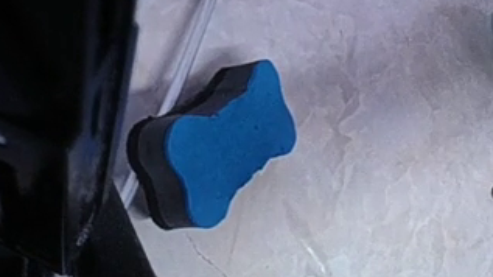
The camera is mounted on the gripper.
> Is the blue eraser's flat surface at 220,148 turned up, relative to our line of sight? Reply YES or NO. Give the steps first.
Normal (right, down, forward): x=0.75, y=-0.20, z=-0.63
Result: YES
